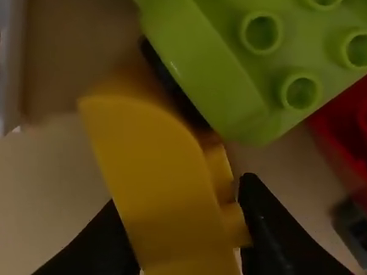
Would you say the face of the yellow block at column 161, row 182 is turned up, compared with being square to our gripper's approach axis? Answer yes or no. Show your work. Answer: Normal (right, down, forward): (-0.07, 0.39, -0.92)
Fingers: (0.02, -0.60, 0.80)
Result: Yes.
